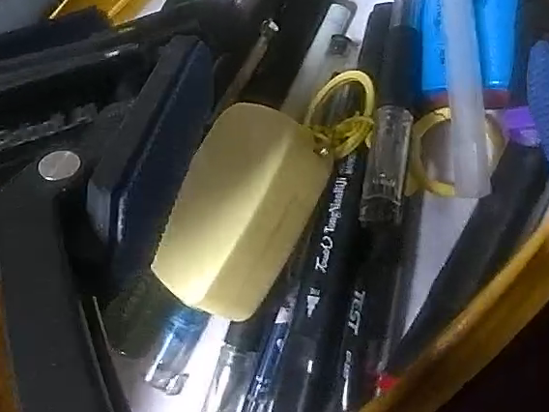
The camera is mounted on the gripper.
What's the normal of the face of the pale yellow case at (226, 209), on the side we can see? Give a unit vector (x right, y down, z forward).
[-0.65, -0.31, -0.69]

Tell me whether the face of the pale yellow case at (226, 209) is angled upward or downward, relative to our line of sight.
up

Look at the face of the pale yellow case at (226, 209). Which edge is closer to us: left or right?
right

